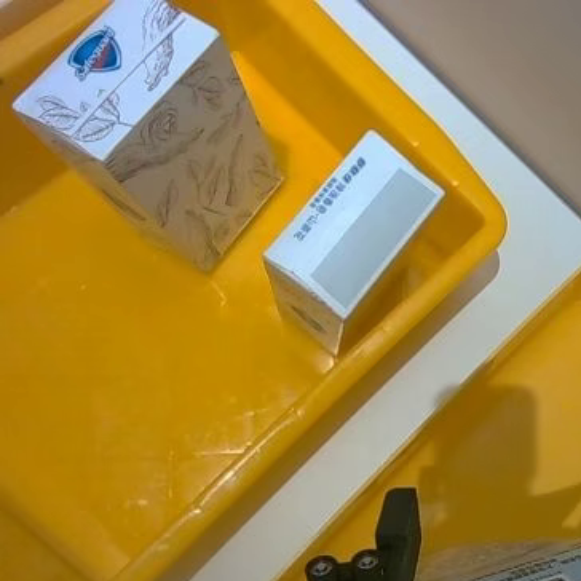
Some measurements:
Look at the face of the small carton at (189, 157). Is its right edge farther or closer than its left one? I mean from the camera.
farther
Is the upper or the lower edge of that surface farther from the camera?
lower
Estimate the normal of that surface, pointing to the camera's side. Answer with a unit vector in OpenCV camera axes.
[0.78, 0.52, -0.35]
